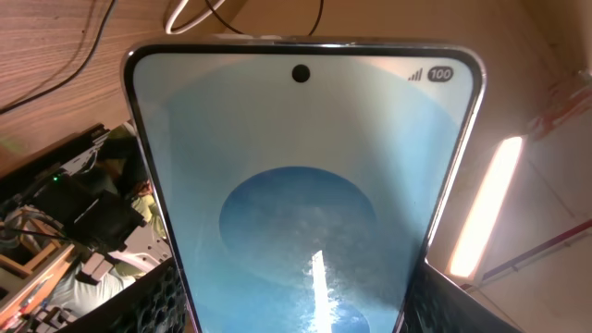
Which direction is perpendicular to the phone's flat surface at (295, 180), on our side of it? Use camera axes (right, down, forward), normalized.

[-0.03, 0.47, -0.88]

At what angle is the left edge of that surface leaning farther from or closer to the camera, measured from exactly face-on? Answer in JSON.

{"direction": "farther", "degrees": 2}

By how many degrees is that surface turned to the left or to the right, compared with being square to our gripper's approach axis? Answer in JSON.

{"direction": "left", "degrees": 2}

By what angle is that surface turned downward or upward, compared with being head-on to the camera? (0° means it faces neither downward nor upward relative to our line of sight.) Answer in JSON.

{"direction": "down", "degrees": 30}

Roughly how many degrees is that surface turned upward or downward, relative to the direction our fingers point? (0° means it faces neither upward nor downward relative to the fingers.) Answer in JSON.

{"direction": "down", "degrees": 2}

